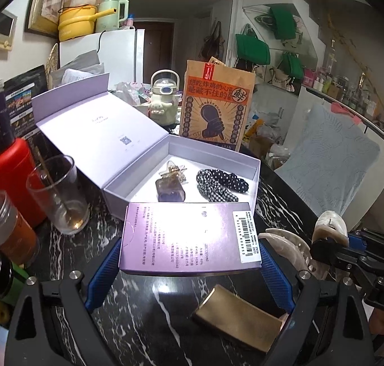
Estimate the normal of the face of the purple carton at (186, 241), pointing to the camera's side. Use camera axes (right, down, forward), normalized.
(0.04, -0.61, -0.79)

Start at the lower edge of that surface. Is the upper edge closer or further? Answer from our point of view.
Further

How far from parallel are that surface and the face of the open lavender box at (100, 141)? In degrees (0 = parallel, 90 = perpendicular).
27°

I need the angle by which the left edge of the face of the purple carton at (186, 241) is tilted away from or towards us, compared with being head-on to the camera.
1° towards

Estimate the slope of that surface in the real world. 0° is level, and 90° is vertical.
12°

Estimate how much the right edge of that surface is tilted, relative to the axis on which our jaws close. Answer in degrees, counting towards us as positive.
0

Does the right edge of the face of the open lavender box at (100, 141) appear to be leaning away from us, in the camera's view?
Yes

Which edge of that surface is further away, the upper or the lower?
Upper

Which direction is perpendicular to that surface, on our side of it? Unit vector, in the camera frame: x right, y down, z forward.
(0.49, -0.54, -0.68)

